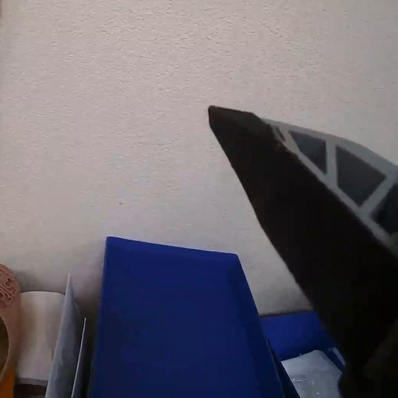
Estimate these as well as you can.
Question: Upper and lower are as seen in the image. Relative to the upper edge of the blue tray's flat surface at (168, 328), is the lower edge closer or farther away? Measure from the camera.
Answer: Closer

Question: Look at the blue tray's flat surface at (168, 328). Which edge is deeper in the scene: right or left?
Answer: Right

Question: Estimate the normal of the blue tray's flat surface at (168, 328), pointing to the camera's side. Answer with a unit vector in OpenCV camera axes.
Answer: [0.24, -0.81, -0.54]

